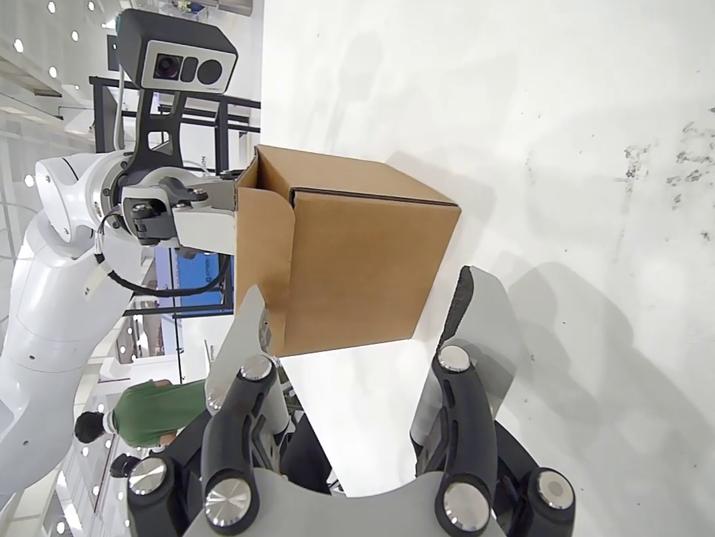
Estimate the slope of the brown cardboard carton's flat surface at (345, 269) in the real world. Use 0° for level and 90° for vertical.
89 degrees
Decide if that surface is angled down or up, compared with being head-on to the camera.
down
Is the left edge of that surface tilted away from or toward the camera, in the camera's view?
toward
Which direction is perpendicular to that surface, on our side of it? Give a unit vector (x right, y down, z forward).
[0.36, 0.54, -0.76]
